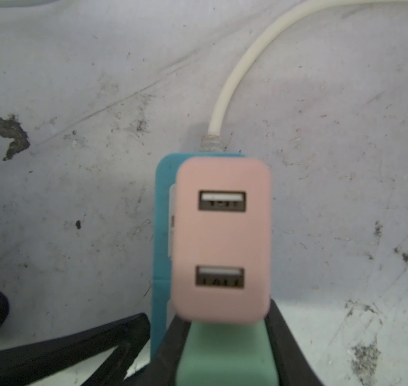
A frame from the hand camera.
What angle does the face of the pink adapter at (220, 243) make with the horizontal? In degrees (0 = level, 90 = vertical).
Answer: 1°
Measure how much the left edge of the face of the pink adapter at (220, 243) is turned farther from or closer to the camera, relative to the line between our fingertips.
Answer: 5° farther
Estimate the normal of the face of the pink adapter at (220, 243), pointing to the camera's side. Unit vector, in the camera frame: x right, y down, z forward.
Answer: (-0.17, -0.04, -0.98)
